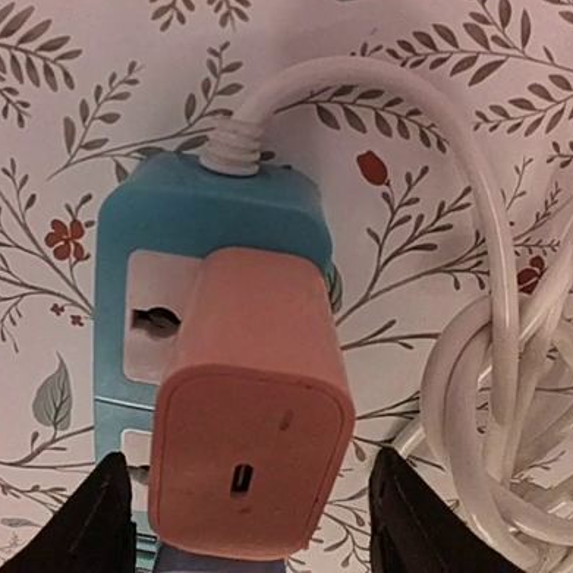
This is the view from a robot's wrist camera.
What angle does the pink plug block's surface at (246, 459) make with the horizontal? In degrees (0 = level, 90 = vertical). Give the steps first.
Normal (right, down, forward): [0.04, 0.40, -0.91]
Up: [0.04, 0.43, -0.90]
Result: 2°
